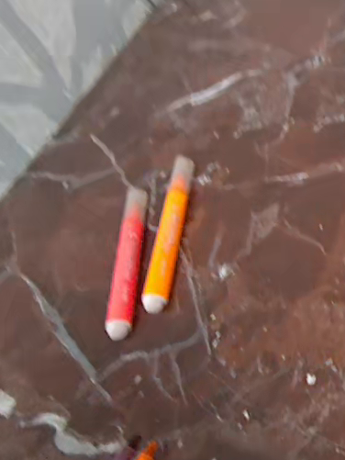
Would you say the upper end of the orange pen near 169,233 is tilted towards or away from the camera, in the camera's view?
away from the camera
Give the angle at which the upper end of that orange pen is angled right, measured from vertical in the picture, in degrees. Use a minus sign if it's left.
12
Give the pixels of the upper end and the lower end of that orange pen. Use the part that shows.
186,157 and 152,313
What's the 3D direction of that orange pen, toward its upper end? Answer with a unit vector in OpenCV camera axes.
x=0.13, y=-0.75, z=0.65
